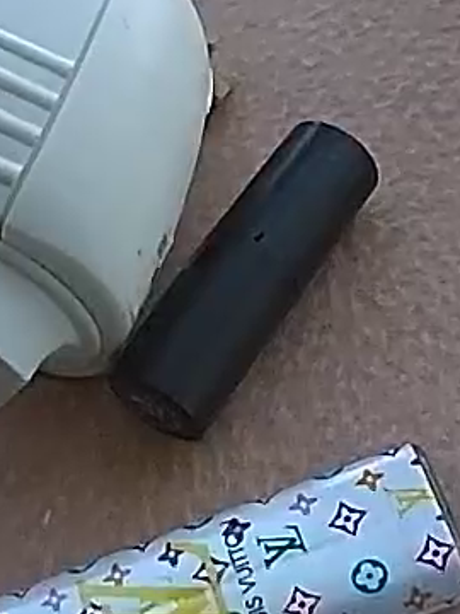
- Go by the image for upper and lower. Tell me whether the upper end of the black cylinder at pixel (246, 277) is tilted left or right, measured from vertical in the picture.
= Right
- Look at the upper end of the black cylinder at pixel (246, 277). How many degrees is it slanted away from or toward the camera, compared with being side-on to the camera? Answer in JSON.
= {"direction": "away", "degrees": 26}
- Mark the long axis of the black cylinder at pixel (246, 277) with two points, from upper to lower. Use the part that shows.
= (352, 136) and (145, 421)
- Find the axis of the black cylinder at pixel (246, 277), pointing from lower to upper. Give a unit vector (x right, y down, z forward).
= x=0.53, y=-0.75, z=0.39
